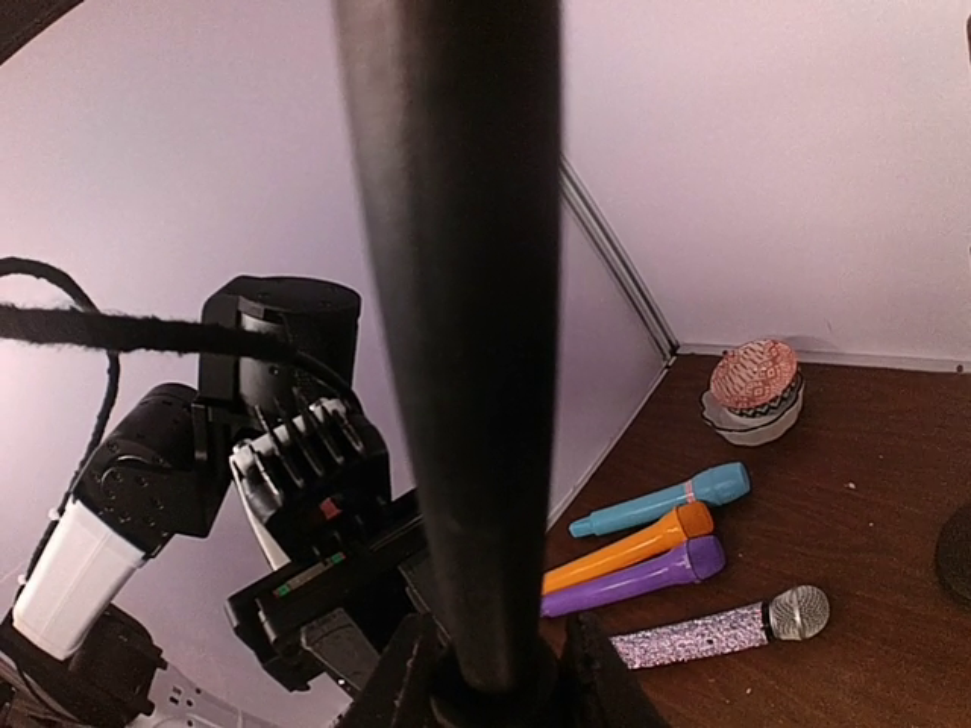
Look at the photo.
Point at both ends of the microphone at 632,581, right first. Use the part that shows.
722,550 and 540,608
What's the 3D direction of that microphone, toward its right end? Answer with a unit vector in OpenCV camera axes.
(0.72, -0.47, -0.51)
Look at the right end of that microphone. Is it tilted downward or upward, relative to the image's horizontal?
upward
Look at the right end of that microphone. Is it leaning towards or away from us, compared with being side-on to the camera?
towards us
